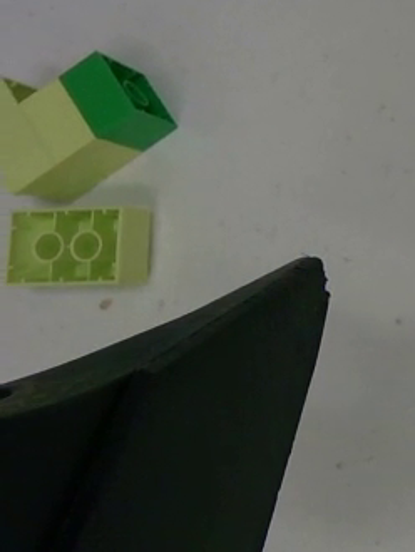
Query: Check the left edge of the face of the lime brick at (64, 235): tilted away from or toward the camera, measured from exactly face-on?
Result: away from the camera
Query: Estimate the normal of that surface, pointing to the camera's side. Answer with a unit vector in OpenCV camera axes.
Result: x=-0.47, y=-0.01, z=-0.88
